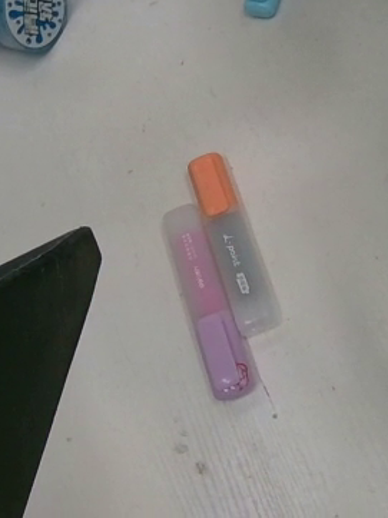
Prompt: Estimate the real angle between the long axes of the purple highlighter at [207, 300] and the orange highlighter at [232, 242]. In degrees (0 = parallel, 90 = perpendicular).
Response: 8°

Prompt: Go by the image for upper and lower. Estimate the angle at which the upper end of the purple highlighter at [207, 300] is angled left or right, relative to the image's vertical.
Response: left by 18°

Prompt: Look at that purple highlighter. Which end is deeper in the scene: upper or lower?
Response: upper

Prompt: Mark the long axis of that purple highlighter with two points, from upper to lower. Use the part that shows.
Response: [178, 208] and [238, 397]

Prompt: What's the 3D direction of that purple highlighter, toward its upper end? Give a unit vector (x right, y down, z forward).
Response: [-0.28, -0.86, 0.43]

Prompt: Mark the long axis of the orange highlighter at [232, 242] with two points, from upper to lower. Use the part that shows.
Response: [201, 155] and [264, 330]

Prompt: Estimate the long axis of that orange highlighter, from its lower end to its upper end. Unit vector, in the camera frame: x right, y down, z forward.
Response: [-0.30, -0.91, 0.30]

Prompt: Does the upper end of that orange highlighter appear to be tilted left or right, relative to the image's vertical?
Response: left

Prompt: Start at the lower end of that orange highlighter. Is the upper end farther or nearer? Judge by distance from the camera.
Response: farther

